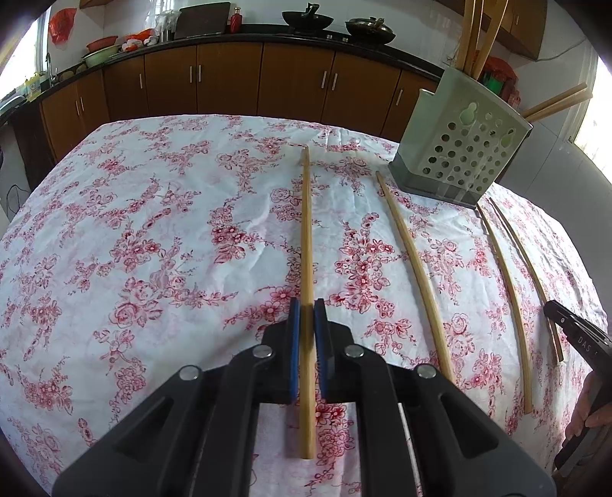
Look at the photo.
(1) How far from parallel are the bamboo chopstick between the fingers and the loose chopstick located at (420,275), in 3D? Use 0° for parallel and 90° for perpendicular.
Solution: 3°
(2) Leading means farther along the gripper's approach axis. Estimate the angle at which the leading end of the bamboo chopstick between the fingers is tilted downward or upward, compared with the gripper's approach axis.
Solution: Up by 36°
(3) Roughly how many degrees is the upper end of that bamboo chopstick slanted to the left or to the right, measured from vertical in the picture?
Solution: 0°
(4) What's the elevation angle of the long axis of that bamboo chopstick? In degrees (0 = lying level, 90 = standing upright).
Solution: 0°
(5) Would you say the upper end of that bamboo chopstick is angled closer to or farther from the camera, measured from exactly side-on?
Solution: Farther
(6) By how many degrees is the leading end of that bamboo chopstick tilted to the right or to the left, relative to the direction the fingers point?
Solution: 0°
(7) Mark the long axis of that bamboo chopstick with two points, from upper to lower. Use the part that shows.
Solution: (306,146) and (307,459)
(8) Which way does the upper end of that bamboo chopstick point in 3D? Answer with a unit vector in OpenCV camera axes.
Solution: (0.00, -0.78, 0.63)
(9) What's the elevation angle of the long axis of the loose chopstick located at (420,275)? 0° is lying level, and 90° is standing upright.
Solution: 0°
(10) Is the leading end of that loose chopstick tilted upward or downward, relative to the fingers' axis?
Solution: Up
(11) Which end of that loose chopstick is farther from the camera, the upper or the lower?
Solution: Upper
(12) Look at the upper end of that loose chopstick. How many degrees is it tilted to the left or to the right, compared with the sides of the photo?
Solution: Left by 19°
